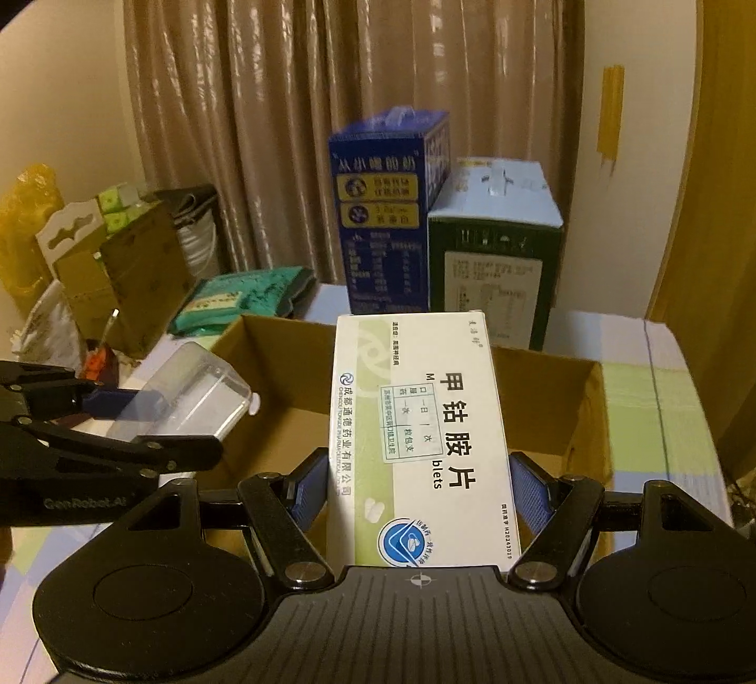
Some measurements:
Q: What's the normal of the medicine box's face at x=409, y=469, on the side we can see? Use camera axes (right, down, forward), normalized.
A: [-0.09, -0.57, -0.82]
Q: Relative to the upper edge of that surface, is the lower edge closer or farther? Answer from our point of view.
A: Closer
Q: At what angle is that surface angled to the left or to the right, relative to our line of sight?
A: To the left by 2 degrees
